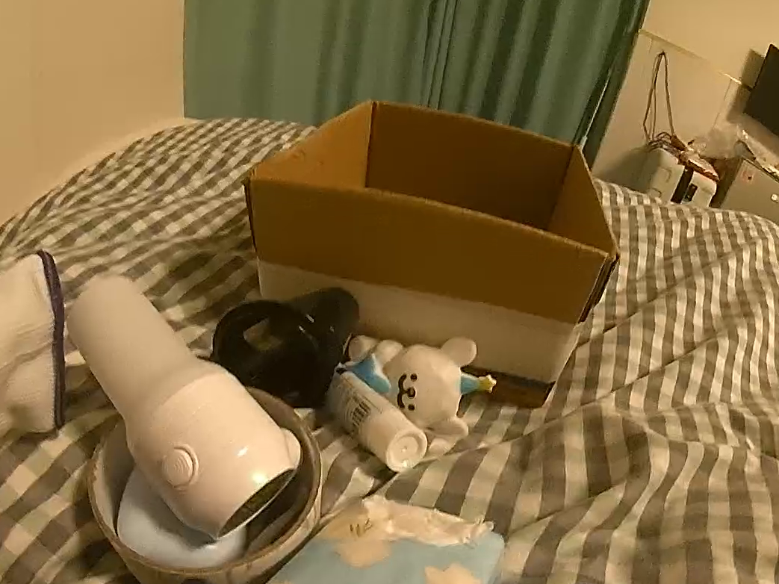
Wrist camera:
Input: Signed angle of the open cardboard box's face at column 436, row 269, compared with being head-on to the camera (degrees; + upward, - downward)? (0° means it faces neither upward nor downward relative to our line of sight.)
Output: -28
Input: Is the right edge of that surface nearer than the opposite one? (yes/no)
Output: yes
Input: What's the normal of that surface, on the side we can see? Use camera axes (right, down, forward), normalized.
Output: [-0.27, 0.51, -0.82]
